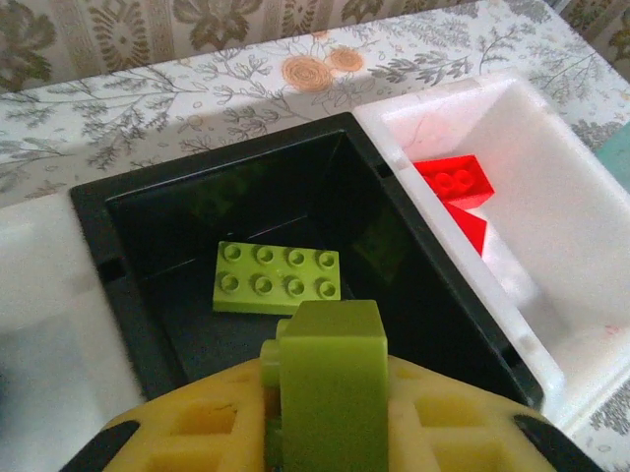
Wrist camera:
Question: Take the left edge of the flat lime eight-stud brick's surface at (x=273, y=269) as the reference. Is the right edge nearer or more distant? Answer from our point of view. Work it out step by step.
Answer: Normal (right, down, forward): (0.26, -0.34, -0.90)
Result: more distant

